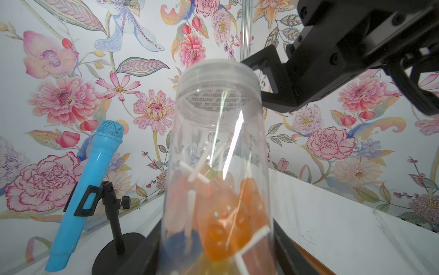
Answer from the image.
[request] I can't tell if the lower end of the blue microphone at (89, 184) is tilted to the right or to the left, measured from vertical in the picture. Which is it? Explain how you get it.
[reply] Ends: lower (52, 272); upper (115, 121)
Result: To the left
